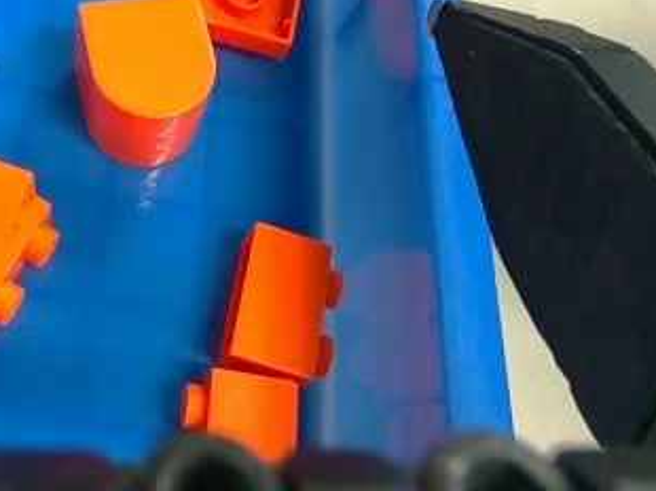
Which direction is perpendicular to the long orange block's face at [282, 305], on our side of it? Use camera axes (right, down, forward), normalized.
x=0.29, y=-0.26, z=-0.92
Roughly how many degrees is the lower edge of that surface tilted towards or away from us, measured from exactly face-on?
towards by 11°
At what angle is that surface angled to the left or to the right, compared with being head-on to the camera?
right by 15°
